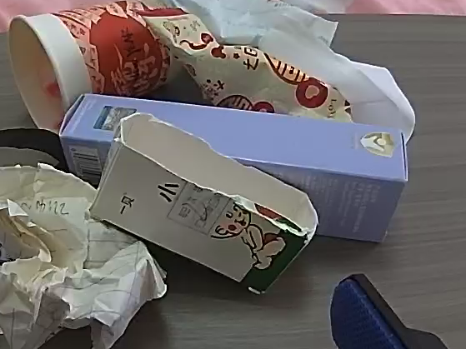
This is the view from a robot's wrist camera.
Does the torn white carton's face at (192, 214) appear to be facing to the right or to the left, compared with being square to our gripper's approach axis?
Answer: to the left
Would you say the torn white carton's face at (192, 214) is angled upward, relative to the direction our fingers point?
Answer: no
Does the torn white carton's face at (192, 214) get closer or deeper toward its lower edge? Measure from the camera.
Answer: deeper
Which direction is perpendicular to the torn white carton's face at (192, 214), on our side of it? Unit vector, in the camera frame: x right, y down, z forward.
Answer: x=-0.08, y=0.50, z=-0.86
